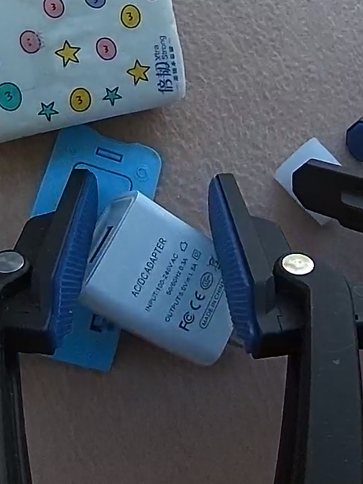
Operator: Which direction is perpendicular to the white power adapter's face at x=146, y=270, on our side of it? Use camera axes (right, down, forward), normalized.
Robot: x=0.48, y=0.03, z=-0.88
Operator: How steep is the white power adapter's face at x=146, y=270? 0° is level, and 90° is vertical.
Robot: 14°.
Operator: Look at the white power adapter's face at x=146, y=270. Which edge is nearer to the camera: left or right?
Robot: The left edge.
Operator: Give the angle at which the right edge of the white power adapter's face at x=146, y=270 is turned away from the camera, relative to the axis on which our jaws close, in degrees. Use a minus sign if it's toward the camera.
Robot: 24
